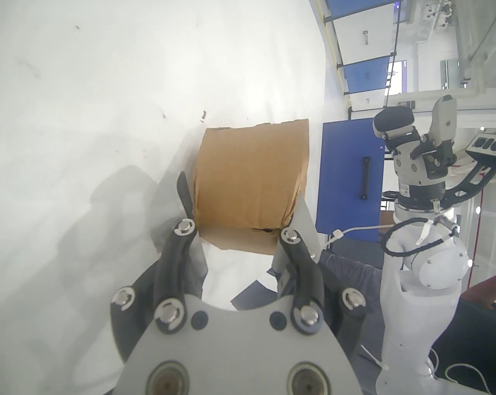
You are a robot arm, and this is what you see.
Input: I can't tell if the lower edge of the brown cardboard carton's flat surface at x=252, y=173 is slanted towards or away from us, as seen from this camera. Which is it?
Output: Towards
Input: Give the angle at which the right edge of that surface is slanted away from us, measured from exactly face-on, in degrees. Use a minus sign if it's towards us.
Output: -7
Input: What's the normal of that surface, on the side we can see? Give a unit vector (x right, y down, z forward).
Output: (-0.14, -0.36, -0.92)
